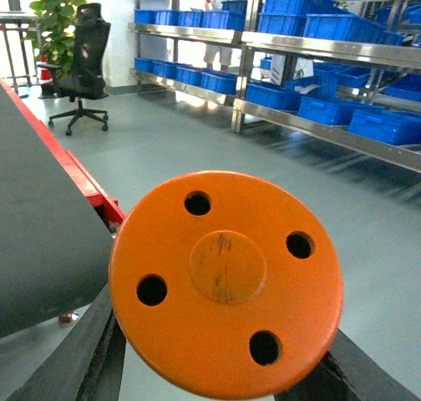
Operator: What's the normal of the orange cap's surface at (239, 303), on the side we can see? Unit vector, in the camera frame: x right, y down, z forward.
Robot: [0.14, -0.20, -0.97]
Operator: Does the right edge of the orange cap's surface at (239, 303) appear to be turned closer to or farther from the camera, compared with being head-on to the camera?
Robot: farther
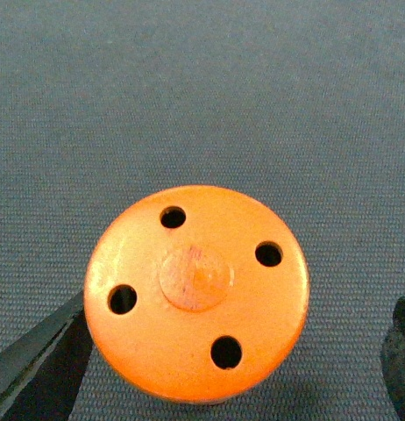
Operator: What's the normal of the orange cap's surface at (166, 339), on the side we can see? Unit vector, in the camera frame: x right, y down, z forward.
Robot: [-0.04, -0.42, -0.91]
